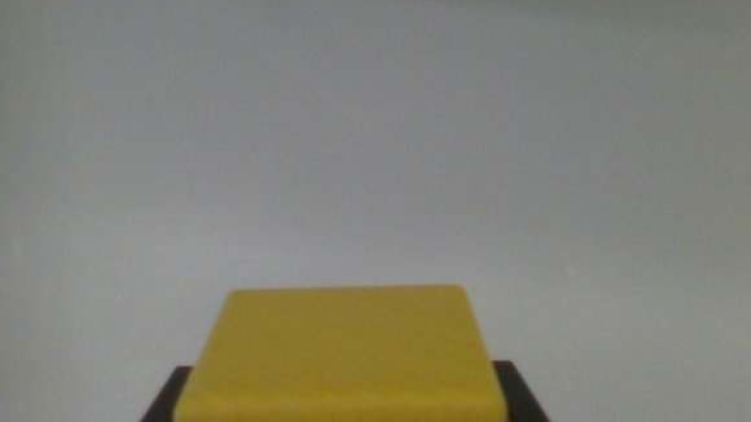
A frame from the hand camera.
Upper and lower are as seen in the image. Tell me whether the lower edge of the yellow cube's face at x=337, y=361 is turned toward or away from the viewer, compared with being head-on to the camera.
toward

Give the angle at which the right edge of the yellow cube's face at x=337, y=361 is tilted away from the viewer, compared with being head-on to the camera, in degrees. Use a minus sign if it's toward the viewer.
-2

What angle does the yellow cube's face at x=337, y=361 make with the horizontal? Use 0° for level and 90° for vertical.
85 degrees

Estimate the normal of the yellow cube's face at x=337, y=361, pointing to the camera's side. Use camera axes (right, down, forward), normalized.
(0.00, -0.94, -0.33)

